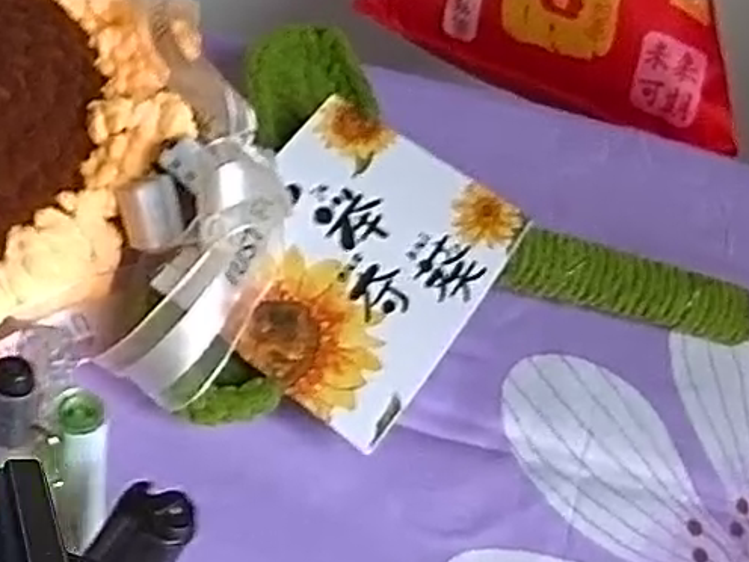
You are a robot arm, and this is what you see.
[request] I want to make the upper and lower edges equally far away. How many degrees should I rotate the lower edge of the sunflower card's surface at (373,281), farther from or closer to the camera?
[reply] turn it farther from the camera by 31 degrees
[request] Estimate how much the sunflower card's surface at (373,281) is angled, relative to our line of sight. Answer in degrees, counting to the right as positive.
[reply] 14
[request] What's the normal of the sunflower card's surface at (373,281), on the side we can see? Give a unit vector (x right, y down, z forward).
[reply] (0.21, -0.50, -0.84)
